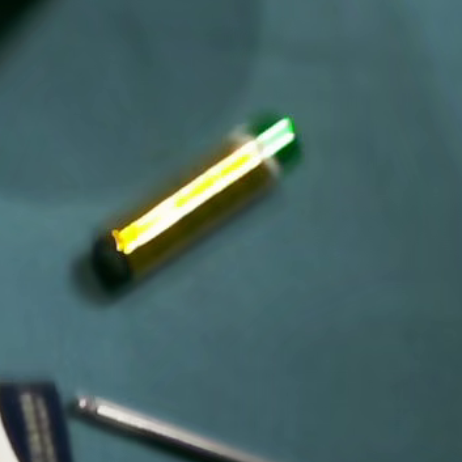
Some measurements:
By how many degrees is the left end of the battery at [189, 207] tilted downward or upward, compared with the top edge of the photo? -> down by 36°
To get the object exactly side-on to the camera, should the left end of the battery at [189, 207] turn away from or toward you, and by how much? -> turn it away from me by 28°
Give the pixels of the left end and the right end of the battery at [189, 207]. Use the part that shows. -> [96, 276] and [298, 127]
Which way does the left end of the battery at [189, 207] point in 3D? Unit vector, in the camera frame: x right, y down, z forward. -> x=-0.69, y=0.55, z=-0.48
